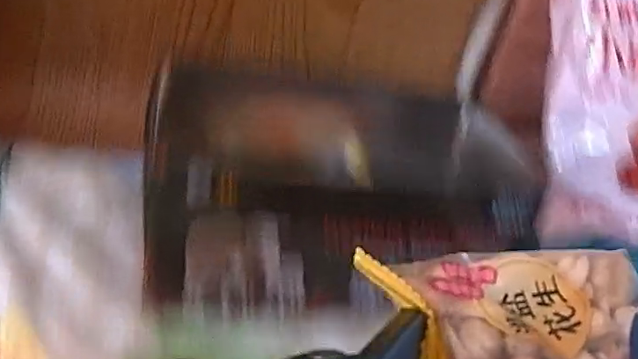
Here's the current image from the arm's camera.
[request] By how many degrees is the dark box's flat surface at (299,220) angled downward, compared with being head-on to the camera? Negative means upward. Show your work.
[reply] Normal (right, down, forward): x=0.19, y=0.45, z=-0.87
Result: 30
